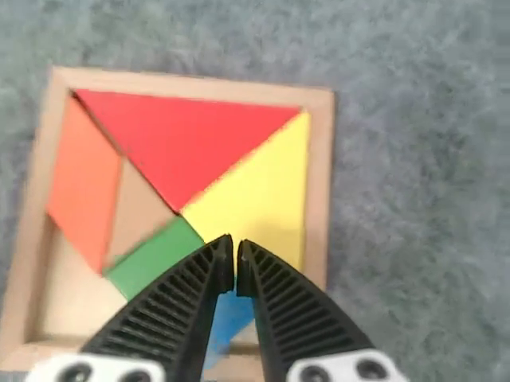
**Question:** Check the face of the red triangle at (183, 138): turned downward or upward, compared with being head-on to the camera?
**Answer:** Up

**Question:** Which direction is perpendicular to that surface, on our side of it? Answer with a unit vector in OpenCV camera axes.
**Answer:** x=0.05, y=-0.18, z=-0.98

